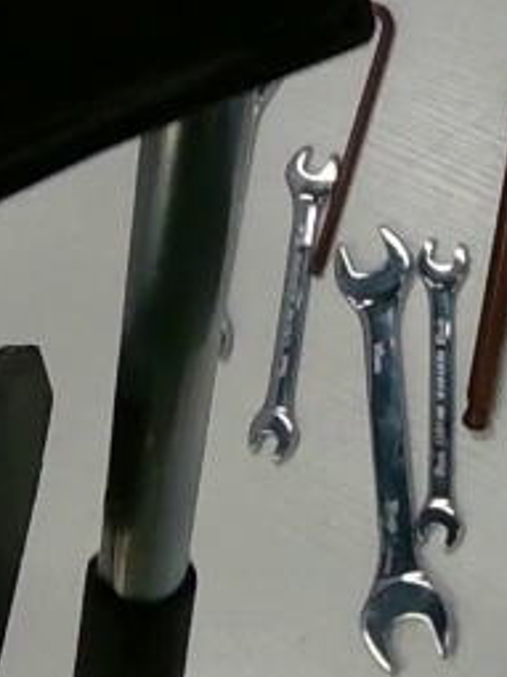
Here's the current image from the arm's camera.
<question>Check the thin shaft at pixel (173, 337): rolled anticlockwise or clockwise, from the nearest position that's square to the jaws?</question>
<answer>Clockwise.</answer>
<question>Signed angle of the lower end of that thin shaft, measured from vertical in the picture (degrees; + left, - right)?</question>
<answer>7</answer>
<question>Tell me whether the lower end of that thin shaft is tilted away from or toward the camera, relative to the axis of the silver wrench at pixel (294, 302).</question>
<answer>Away.</answer>
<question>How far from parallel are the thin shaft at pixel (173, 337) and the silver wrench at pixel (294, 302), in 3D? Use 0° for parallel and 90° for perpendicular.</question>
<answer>38°.</answer>
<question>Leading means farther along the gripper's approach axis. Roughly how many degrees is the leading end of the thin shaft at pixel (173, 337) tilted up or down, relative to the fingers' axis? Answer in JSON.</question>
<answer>{"direction": "up", "degrees": 66}</answer>
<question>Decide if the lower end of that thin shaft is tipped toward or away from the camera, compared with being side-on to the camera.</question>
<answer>Away.</answer>
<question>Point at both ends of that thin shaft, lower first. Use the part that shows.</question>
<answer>(143, 600) and (202, 87)</answer>
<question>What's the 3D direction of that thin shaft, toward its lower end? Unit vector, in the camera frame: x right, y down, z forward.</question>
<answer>[-0.13, 0.85, 0.51]</answer>
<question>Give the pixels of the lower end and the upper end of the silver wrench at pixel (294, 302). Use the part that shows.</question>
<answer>(271, 460) and (317, 148)</answer>
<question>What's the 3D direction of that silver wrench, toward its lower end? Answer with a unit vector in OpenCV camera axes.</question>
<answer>[-0.15, 0.98, -0.12]</answer>
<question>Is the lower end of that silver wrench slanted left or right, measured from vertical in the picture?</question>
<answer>Left.</answer>
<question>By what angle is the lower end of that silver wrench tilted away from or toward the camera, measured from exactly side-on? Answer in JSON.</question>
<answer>{"direction": "toward", "degrees": 9}</answer>
